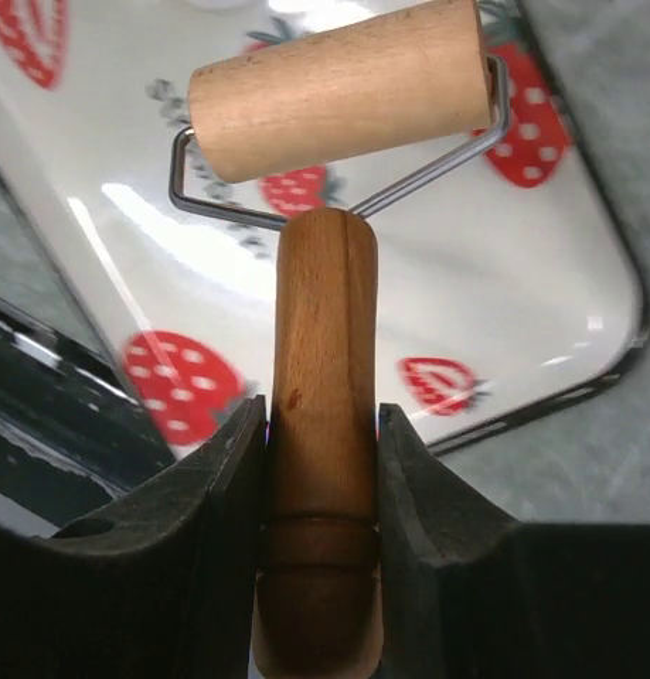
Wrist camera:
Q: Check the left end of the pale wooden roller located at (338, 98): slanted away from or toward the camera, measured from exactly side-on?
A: away
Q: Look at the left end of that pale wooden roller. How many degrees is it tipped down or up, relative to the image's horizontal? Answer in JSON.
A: {"direction": "down", "degrees": 16}
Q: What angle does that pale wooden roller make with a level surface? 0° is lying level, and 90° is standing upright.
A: 3 degrees
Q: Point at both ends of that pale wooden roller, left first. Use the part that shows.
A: (196, 139) and (486, 56)
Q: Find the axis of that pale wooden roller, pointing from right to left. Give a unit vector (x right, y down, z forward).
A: (-0.92, 0.15, 0.35)
